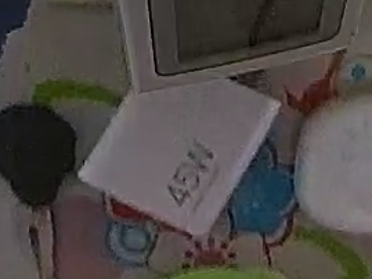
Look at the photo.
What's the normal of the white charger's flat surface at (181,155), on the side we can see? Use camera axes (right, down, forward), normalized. (0.01, 0.07, -1.00)
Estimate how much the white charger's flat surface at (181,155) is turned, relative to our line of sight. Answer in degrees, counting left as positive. 0
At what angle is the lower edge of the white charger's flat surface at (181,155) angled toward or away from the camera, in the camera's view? Away by 5 degrees.
